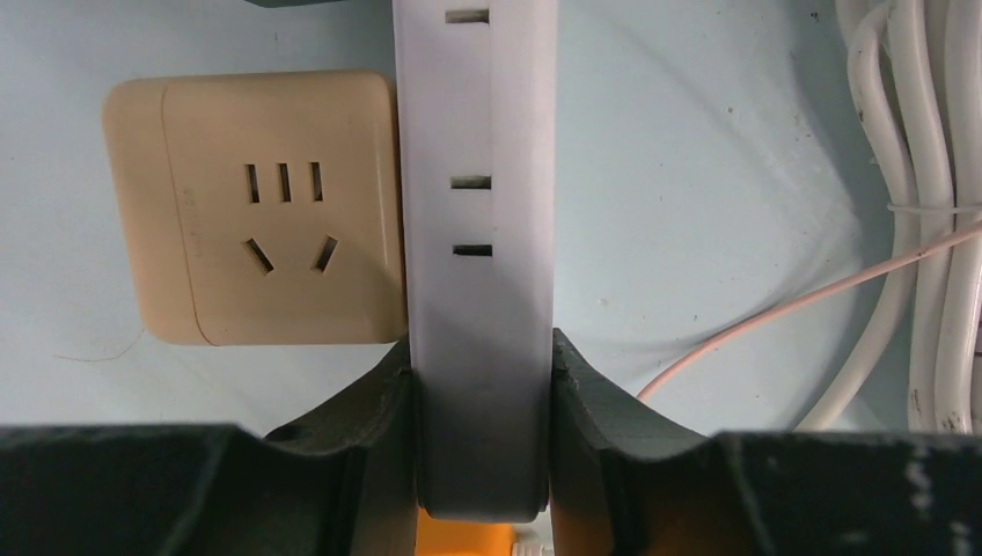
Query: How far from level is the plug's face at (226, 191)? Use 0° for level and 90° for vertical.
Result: 11°.
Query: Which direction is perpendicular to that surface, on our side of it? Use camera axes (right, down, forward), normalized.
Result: [0.01, 0.24, -0.97]
